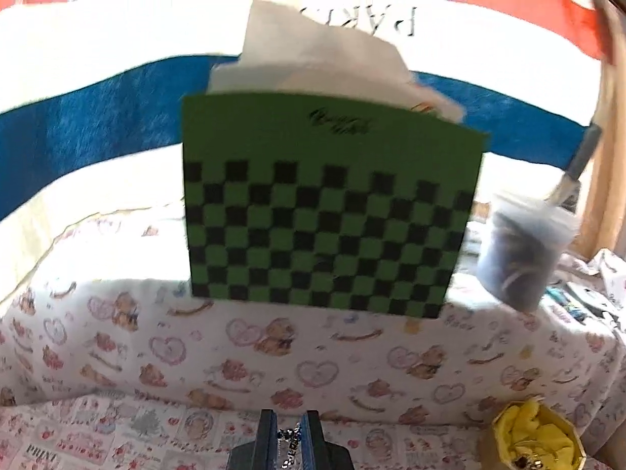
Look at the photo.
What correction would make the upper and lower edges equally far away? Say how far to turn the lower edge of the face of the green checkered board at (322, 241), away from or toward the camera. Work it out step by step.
Normal (right, down, forward): x=0.01, y=0.34, z=-0.94
Result: Turn it 21 degrees toward the camera
